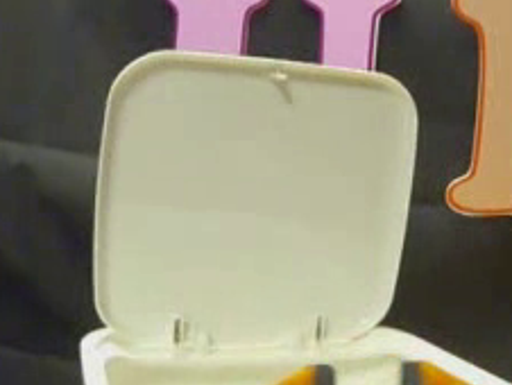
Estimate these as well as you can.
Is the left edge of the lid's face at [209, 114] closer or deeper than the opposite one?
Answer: Closer
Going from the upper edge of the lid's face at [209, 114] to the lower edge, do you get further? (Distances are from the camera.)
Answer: Yes
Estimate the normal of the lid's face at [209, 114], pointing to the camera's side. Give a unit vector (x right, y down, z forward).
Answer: [0.35, 0.39, -0.85]
